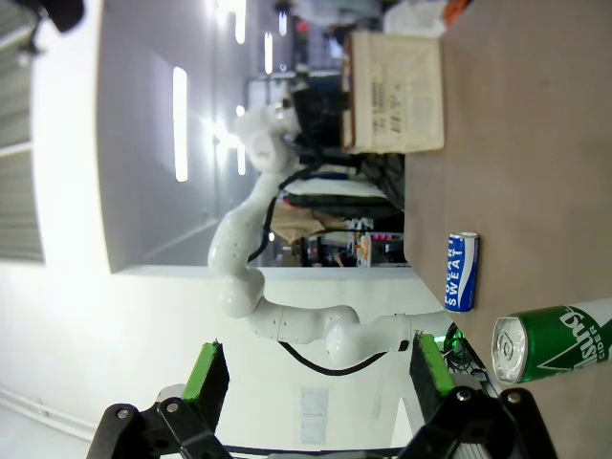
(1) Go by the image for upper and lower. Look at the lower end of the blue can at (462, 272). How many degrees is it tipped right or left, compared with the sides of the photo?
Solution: left by 4°
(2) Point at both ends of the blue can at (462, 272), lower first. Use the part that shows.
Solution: (458, 312) and (464, 232)
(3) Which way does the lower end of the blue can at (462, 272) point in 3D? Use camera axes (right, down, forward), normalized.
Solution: x=0.00, y=1.00, z=0.07
